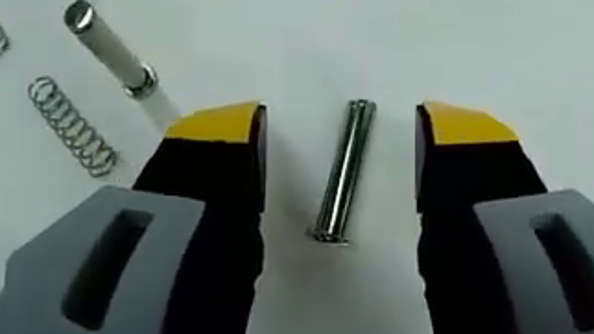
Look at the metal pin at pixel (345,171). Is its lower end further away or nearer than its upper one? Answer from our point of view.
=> Nearer.
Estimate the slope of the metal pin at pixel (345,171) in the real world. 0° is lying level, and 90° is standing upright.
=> 3 degrees.
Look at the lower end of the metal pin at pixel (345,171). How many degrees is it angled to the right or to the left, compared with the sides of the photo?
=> Left by 15 degrees.
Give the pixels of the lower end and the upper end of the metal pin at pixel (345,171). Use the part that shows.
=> (325,242) and (363,99)
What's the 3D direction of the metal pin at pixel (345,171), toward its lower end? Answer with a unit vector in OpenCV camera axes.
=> [-0.29, 0.94, -0.17]
